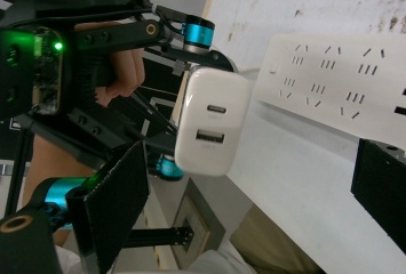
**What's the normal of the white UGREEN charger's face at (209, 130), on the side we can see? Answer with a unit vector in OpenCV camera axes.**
[-0.05, 0.32, -0.94]

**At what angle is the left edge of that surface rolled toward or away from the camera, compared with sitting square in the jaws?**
1° toward.

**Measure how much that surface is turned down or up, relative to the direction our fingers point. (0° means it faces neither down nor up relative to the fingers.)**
1° down.

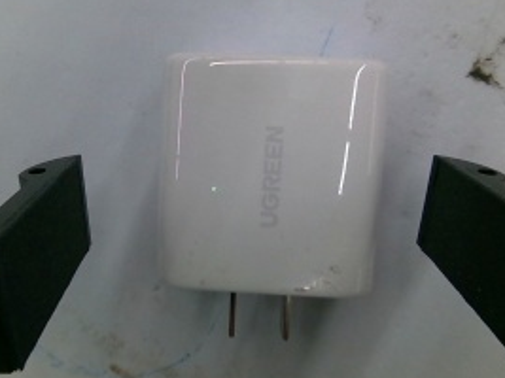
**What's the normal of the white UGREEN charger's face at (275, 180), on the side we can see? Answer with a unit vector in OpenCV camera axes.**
[0.01, 0.09, -1.00]

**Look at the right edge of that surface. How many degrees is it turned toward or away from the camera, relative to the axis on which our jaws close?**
4° toward.

